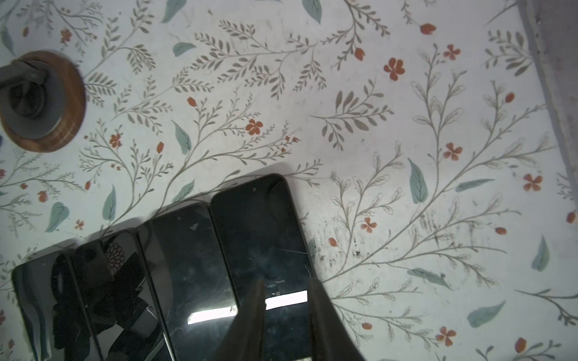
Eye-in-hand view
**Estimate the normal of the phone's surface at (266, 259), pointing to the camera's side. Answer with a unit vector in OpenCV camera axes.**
(-0.10, 0.04, -0.99)

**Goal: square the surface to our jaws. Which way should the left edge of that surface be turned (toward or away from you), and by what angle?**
turn it toward me by 7 degrees

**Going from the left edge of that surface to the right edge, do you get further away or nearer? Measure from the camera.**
nearer

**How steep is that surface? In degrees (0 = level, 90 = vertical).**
1 degree

